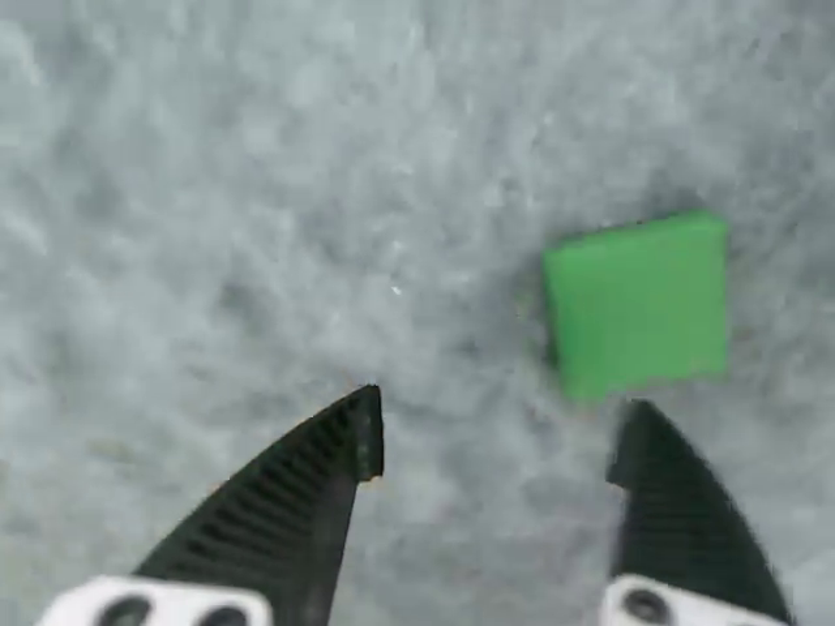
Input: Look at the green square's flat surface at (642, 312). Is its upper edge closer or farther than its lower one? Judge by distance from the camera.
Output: closer
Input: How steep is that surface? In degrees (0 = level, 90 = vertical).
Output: 3 degrees
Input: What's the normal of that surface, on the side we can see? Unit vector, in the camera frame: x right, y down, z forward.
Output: [-0.04, 0.36, -0.93]
